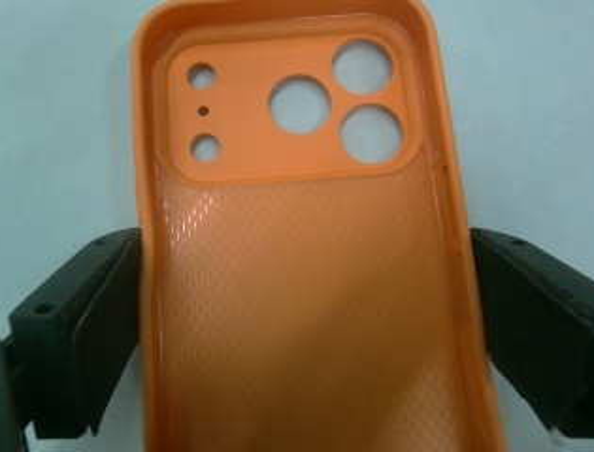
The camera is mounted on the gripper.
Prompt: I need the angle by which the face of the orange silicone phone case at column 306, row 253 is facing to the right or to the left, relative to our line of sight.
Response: To the right by 6°.

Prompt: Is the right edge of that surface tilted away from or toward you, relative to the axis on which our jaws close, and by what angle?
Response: 0°.

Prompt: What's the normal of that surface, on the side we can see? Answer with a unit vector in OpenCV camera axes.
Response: [0.07, -0.19, -0.98]

